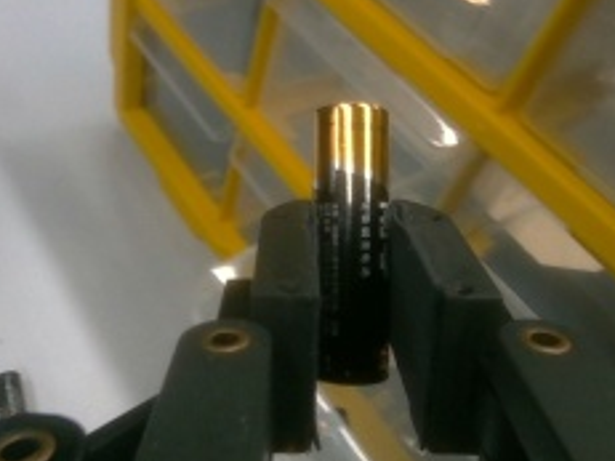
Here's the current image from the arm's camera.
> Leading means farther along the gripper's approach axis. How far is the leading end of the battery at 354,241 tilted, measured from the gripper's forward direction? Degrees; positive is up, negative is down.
68
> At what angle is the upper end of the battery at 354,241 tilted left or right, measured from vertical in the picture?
1° left
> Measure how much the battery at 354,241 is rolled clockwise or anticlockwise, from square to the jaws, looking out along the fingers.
1° anticlockwise
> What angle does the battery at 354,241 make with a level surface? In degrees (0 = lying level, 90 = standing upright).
35°
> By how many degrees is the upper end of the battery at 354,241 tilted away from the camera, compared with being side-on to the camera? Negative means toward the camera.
1
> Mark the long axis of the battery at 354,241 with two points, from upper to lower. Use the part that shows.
351,102 and 357,382
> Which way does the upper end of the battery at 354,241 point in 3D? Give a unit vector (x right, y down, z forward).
[-0.01, -1.00, 0.04]
